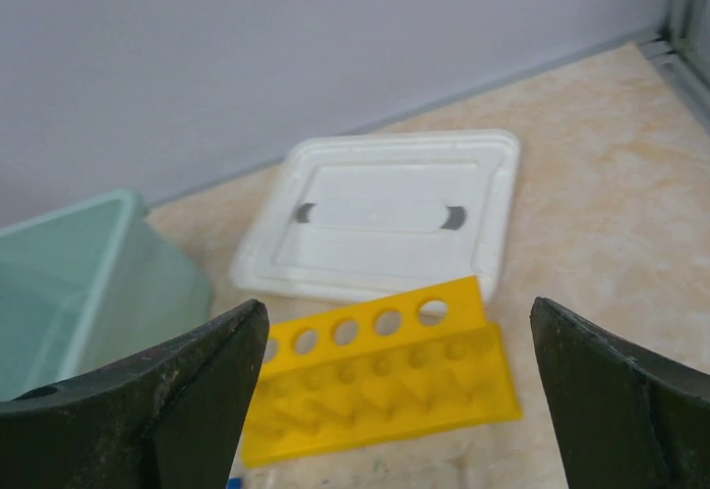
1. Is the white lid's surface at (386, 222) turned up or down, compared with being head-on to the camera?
up
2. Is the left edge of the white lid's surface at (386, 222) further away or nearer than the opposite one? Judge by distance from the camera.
further away
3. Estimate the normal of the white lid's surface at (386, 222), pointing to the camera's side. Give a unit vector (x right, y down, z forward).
x=-0.40, y=-0.52, z=-0.75
